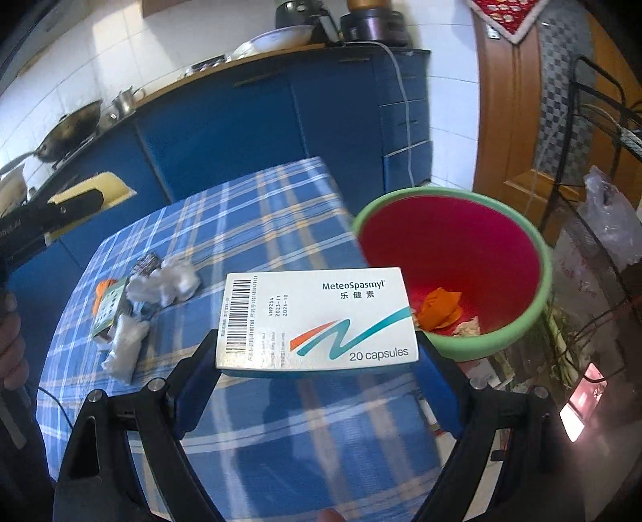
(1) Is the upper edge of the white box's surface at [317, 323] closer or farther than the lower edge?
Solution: farther
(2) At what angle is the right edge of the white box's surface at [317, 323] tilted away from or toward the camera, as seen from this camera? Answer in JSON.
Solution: {"direction": "none", "degrees": 0}
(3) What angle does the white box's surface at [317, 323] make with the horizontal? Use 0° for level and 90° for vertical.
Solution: 15°
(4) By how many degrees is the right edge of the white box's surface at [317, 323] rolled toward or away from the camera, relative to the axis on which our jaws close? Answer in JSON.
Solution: {"direction": "none", "degrees": 0}
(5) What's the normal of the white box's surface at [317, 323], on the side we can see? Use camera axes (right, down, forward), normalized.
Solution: [0.01, -0.60, -0.80]
